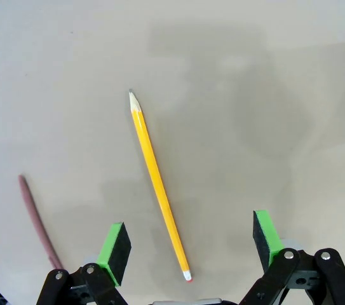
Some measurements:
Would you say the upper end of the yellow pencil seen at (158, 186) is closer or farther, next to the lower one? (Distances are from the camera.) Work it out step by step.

Ends: upper (130, 90); lower (190, 281)
Axis, lower to upper (right, down, forward): [-0.25, -0.93, -0.27]
Result: closer

